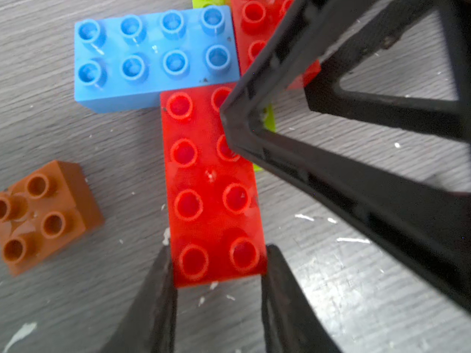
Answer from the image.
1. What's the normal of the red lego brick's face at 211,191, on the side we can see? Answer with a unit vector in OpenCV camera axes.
(0.11, -0.06, -0.99)
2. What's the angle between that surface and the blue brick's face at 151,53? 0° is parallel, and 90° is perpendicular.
2 degrees
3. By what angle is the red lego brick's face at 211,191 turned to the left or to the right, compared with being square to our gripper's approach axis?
To the right by 3 degrees
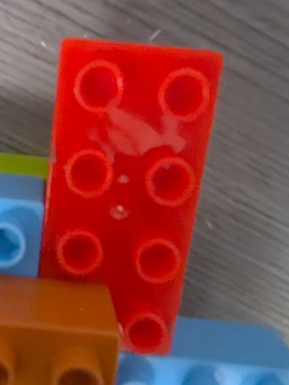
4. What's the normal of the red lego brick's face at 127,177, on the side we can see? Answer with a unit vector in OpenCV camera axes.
(0.17, 0.32, -0.93)
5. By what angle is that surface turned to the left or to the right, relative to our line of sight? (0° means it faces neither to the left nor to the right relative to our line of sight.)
To the right by 9 degrees
